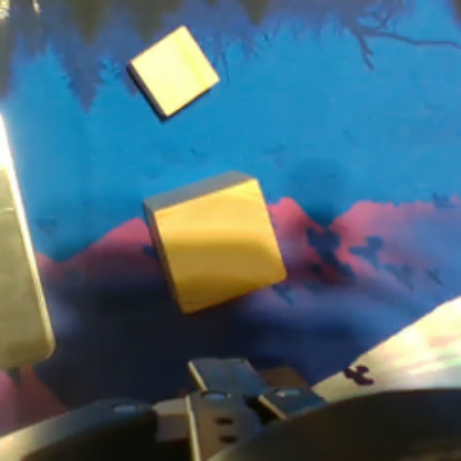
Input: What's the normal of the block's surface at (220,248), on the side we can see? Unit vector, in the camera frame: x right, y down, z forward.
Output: x=0.17, y=0.14, z=-0.97
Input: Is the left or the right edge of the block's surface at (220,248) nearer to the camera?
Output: left
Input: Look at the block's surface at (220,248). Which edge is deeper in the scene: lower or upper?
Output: lower
